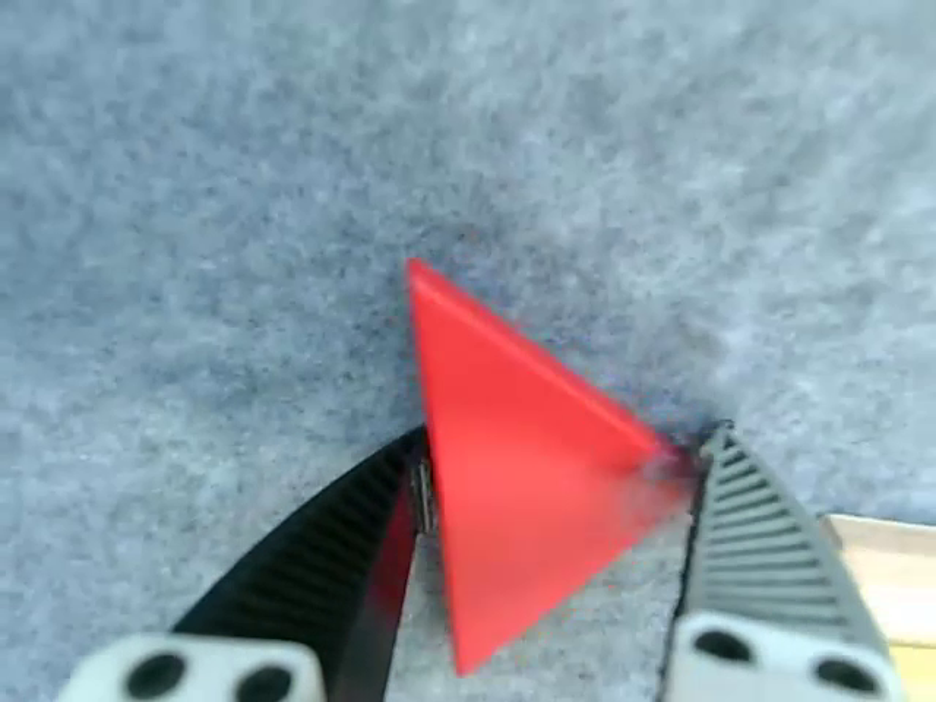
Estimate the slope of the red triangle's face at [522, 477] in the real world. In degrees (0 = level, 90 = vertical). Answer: 2 degrees.
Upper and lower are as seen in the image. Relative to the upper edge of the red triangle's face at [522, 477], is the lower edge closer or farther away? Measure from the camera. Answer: Farther away.
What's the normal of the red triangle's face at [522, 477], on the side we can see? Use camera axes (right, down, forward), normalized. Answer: [0.06, 0.54, -0.84]
